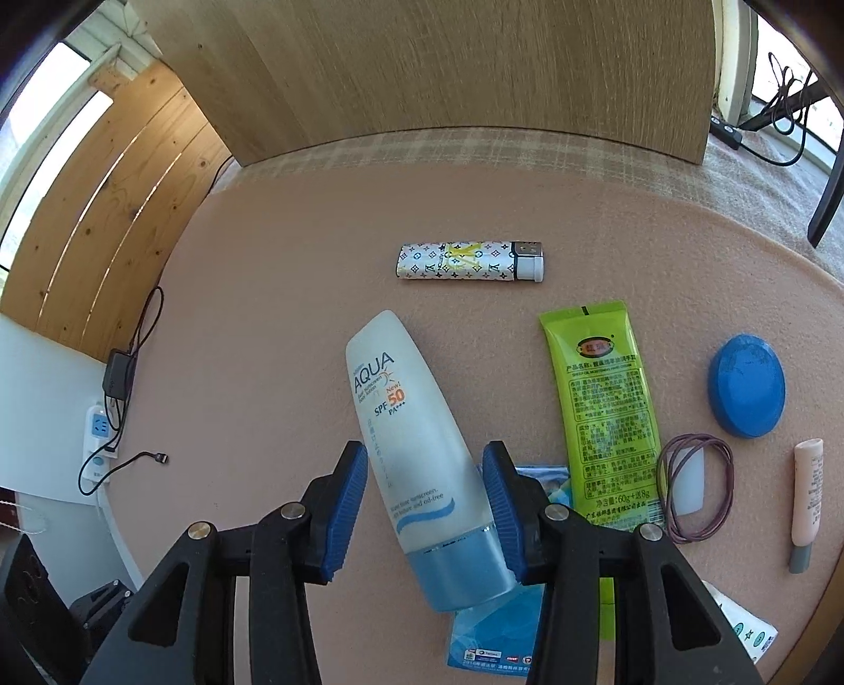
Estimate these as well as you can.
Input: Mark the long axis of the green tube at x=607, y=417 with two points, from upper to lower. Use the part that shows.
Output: x=584, y=301 and x=616, y=533
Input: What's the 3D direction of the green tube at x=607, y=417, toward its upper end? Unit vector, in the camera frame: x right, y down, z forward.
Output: (0.00, -0.90, 0.43)
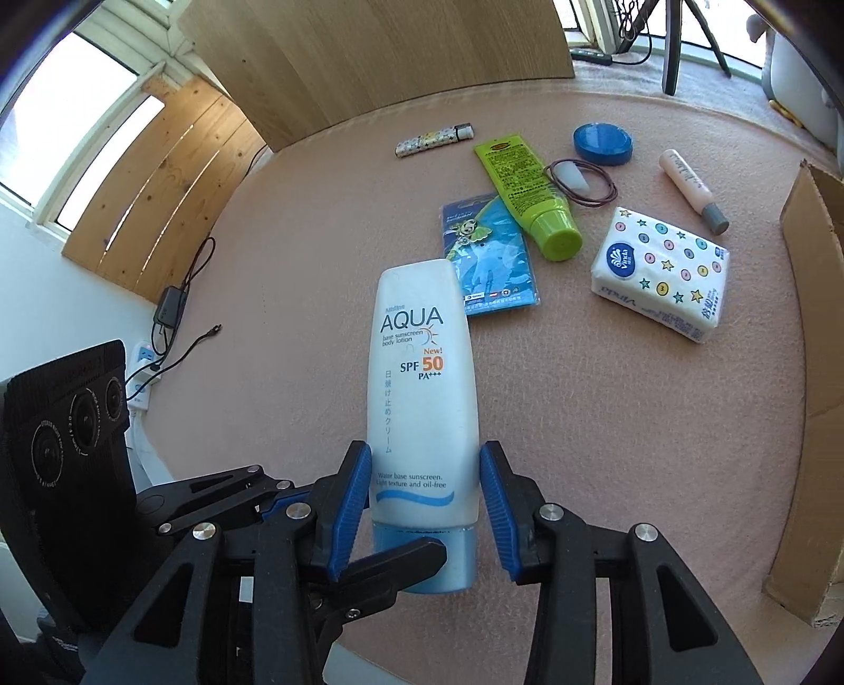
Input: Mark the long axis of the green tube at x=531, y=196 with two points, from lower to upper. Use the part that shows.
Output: x=566, y=260 and x=490, y=135
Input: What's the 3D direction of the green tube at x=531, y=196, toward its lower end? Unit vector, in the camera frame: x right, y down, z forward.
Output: (0.07, 0.83, -0.55)
